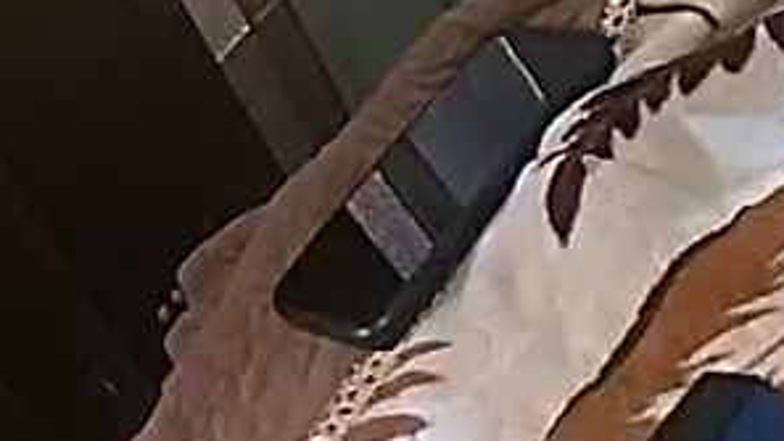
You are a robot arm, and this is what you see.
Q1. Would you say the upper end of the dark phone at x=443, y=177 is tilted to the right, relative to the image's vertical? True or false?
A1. true

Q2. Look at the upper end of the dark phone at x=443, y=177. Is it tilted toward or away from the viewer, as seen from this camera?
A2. away

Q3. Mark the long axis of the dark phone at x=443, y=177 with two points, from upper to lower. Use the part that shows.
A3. x=581, y=12 and x=311, y=346

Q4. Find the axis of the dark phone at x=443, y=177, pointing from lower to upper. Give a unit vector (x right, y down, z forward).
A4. (0.63, -0.72, 0.27)

